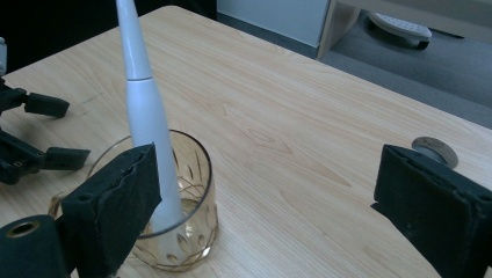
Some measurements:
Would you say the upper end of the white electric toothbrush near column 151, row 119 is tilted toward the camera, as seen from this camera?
yes
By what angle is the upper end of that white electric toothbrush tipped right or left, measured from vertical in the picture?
15° left
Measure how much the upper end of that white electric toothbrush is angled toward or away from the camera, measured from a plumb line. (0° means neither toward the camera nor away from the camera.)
31° away
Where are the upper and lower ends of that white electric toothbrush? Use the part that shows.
column 119, row 0 and column 179, row 224
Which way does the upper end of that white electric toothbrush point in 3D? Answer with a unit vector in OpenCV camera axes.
x=-0.13, y=-0.93, z=-0.35
